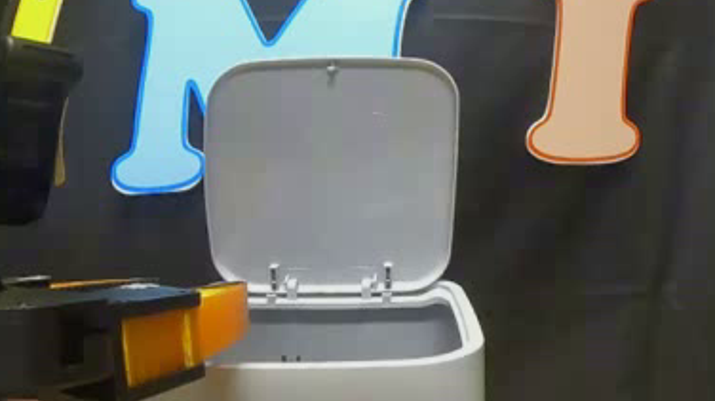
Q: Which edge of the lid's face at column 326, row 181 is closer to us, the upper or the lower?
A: the upper edge
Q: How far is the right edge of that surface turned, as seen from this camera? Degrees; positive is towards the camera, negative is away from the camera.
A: 6
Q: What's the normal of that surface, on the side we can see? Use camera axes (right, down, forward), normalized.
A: x=-0.06, y=0.18, z=-0.98
